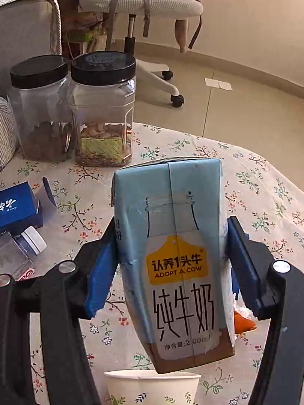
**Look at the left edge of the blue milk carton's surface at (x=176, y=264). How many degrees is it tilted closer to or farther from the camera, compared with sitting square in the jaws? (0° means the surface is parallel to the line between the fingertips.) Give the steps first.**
Normal (right, down, forward): (0.04, 0.09, -1.00)
Line between the fingertips: (1.00, 0.01, -0.08)
Result: Closer by 7 deg.

